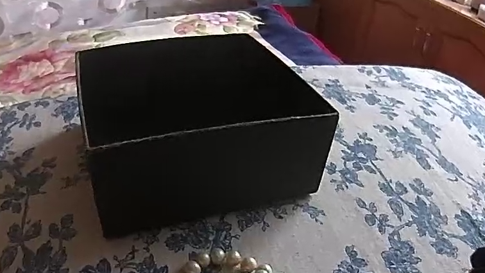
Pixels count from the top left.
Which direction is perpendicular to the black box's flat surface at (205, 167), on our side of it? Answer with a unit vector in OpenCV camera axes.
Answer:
x=0.38, y=0.54, z=-0.76
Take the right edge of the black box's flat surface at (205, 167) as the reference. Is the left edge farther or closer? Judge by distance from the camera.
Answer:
Closer.
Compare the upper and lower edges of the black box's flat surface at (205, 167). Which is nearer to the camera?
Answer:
Upper.
